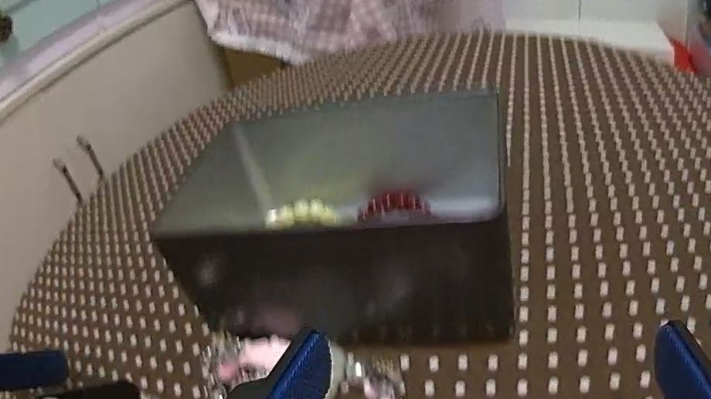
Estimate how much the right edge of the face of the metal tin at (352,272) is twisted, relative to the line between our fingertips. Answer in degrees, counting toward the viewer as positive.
0
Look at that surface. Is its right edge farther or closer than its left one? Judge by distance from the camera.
closer
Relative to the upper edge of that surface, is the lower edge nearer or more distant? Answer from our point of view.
more distant
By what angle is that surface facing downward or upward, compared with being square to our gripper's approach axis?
downward by 23 degrees
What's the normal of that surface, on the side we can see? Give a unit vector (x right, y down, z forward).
[-0.22, 0.59, -0.78]
